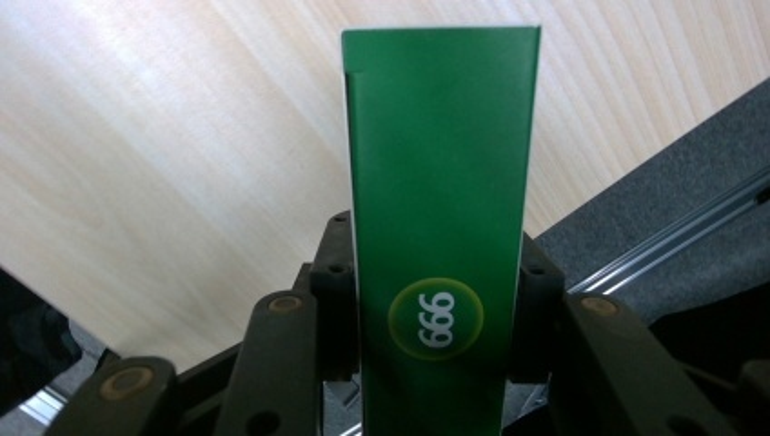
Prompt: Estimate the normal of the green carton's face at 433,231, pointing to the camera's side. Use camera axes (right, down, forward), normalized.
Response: x=-0.01, y=0.34, z=-0.94

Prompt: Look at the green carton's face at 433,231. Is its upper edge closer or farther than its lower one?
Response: closer

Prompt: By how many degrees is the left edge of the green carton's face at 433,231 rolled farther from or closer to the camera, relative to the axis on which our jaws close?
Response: farther by 1 degree

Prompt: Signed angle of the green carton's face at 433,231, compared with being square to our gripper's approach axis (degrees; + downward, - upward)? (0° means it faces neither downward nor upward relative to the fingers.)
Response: 2

